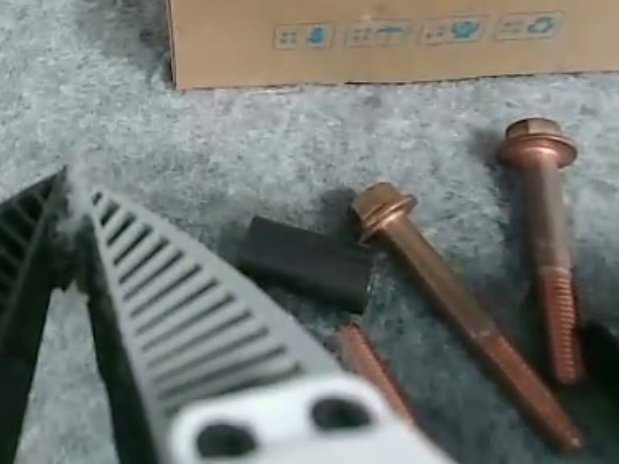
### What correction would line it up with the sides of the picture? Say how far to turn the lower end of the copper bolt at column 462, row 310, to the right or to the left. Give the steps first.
Ends: lower column 574, row 451; upper column 365, row 190
Result: Turn it to the left by 39°

